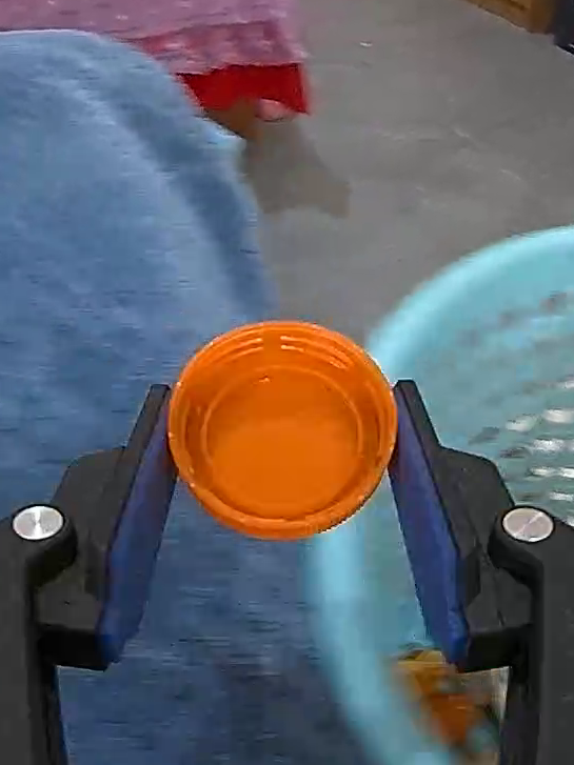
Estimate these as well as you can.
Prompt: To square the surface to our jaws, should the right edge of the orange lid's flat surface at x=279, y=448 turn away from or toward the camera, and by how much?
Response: Turn it 3 deg away from the camera.

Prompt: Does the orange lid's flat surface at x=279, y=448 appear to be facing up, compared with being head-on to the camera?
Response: Yes.

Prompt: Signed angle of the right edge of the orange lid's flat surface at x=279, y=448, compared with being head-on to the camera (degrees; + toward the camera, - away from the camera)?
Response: 2

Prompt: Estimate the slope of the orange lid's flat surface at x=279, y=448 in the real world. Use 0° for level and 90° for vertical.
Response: 11 deg.

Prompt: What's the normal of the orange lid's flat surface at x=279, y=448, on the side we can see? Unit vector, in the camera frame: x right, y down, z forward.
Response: (-0.03, -0.43, -0.90)

